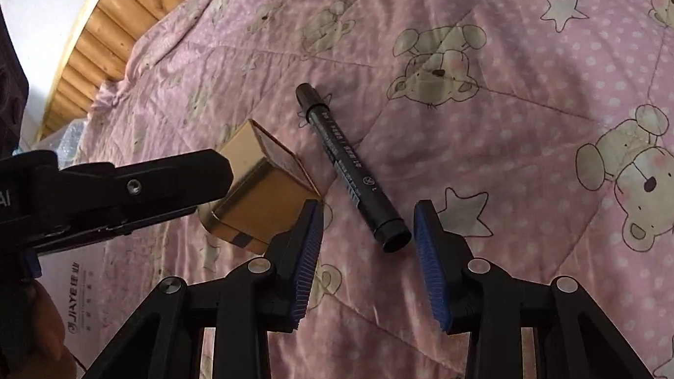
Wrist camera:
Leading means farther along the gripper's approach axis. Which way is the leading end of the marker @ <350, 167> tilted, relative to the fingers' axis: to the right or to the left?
Left.
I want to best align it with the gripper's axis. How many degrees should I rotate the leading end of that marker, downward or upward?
Turn it down by 22°.
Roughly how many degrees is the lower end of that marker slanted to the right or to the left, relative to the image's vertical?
Right by 31°.
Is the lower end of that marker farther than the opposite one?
No.
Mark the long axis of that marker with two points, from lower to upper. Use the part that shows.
<401, 248> and <301, 84>
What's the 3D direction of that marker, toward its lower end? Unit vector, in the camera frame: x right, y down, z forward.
(0.36, 0.68, -0.64)
